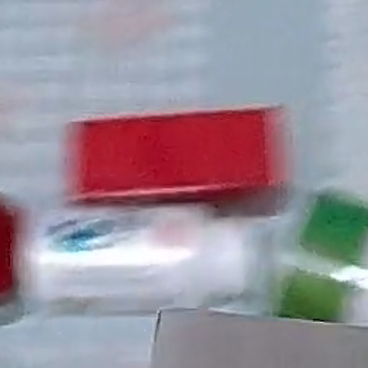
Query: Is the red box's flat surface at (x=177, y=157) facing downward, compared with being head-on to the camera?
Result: no
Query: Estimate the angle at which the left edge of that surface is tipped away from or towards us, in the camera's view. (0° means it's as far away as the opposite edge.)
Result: away by 6°
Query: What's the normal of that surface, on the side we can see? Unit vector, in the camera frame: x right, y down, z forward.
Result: [-0.08, -0.38, -0.92]
